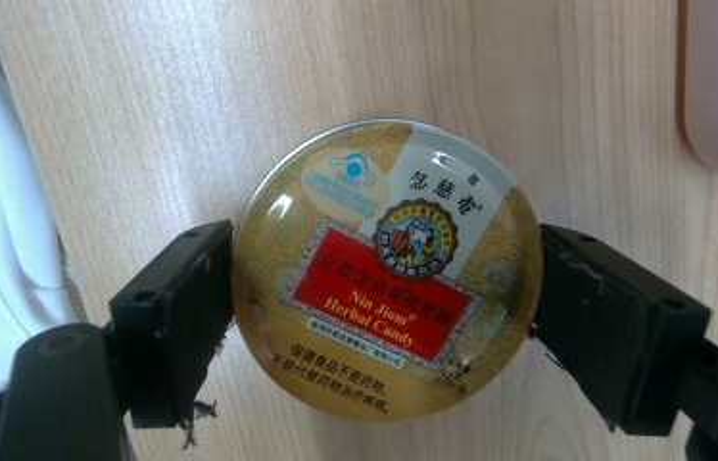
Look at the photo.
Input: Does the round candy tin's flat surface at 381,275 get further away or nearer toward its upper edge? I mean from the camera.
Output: Nearer.
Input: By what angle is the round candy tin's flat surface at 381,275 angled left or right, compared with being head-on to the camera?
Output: Right by 6°.
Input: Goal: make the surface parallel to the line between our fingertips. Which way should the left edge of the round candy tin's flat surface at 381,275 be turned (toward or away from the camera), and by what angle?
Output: 0°.
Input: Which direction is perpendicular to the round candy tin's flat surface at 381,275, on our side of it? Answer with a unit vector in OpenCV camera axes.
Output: [0.05, 0.21, -0.98]
